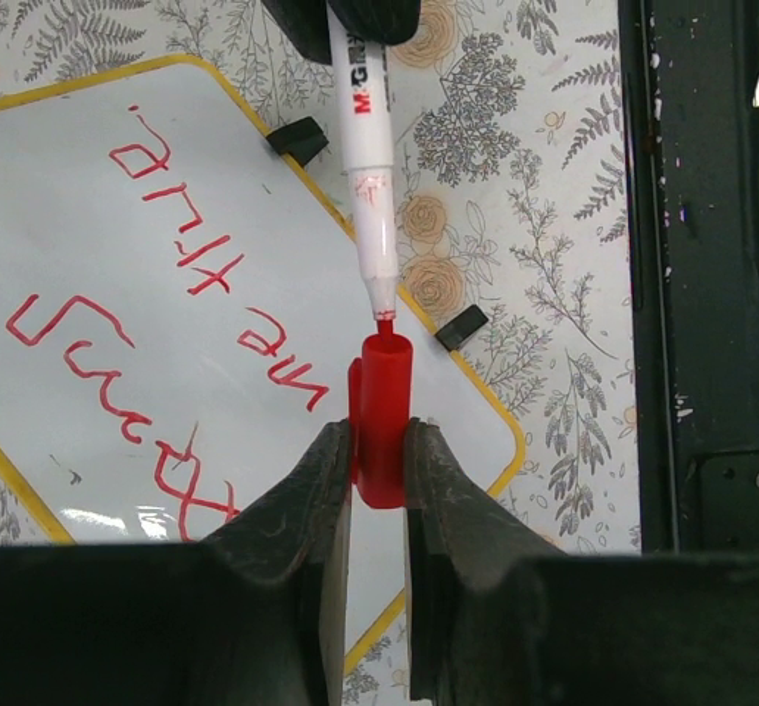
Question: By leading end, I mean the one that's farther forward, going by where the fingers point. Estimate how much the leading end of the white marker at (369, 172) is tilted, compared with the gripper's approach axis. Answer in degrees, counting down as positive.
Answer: -58

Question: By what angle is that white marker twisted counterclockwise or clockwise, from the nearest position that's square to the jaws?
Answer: Counterclockwise by 7°.

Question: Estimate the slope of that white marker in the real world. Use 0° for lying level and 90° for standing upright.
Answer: 11°.

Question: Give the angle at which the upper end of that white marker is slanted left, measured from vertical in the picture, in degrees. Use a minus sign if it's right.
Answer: 6

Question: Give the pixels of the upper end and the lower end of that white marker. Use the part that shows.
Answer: (351, 5) and (385, 320)

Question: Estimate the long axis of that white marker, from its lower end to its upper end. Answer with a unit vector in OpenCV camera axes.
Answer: (-0.11, -0.95, -0.29)

